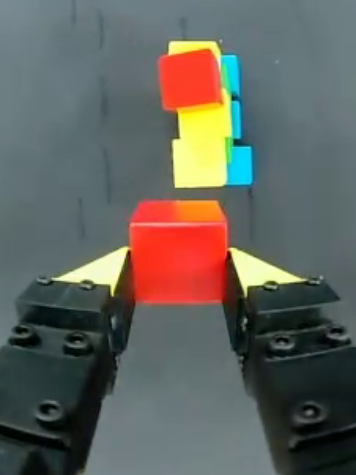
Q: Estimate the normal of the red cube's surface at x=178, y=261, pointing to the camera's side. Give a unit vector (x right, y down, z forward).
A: x=-0.03, y=0.34, z=-0.94
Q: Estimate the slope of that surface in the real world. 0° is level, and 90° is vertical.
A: 11 deg
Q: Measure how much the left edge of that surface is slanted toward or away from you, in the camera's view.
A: 2 deg away from me
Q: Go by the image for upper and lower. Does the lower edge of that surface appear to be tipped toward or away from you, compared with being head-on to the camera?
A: away from me
